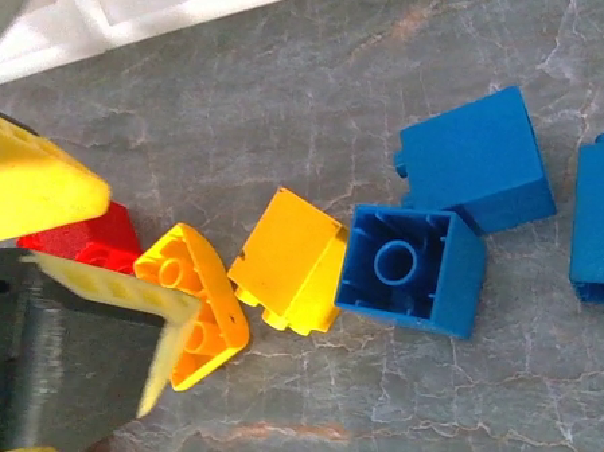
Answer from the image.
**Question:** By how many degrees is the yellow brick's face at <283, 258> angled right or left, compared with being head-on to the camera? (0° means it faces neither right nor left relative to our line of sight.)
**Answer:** left by 35 deg

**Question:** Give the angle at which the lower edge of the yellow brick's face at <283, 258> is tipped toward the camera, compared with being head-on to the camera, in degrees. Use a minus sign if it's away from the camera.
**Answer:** 17

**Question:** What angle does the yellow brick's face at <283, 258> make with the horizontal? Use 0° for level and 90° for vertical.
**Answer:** 0 deg

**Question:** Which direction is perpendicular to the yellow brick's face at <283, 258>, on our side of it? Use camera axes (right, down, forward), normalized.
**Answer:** [-0.52, -0.30, -0.80]

